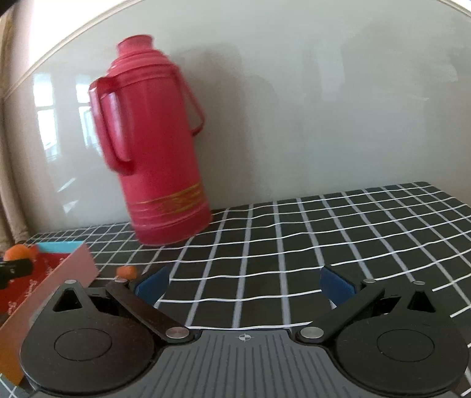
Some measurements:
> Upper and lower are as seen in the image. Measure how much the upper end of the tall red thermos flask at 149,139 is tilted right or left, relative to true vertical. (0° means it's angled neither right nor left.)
left by 1 deg
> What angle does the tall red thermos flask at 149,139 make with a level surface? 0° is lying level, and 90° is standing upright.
89 deg
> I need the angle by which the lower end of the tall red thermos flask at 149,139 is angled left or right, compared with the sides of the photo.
right by 14 deg
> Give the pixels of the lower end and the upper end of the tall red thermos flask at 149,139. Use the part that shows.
180,240 and 130,37
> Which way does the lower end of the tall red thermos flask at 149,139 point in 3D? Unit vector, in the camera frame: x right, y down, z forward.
[0.20, 0.92, 0.34]
